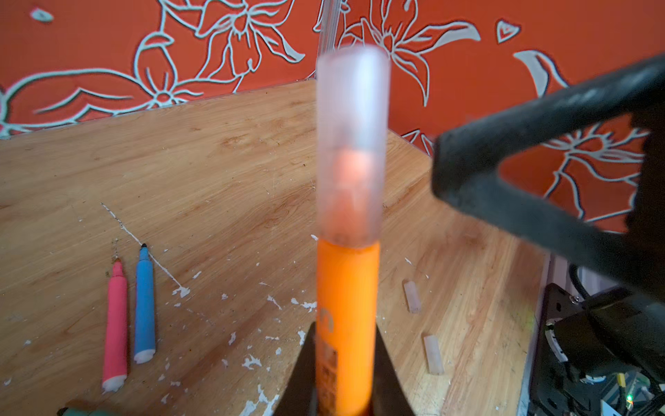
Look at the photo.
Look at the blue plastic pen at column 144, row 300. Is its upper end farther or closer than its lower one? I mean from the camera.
Farther
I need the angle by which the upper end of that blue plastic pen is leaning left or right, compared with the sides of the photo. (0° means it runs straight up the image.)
0°
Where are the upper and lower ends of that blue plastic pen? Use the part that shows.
column 144, row 243 and column 145, row 362
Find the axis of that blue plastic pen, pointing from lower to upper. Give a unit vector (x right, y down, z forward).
[-0.45, -0.72, 0.53]
